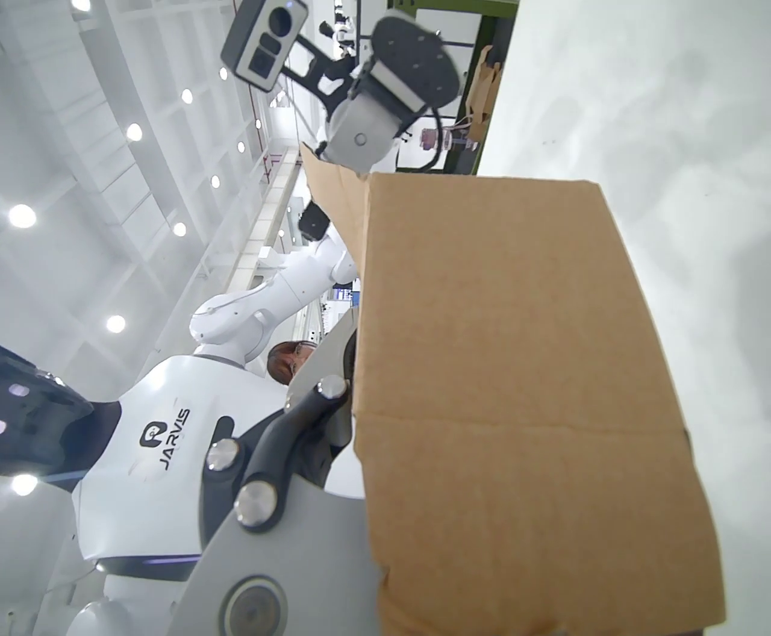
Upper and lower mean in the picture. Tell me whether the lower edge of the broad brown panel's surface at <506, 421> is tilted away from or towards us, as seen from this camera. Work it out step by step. Normal (right, down, forward): (0.02, -0.46, -0.89)
Result: Towards
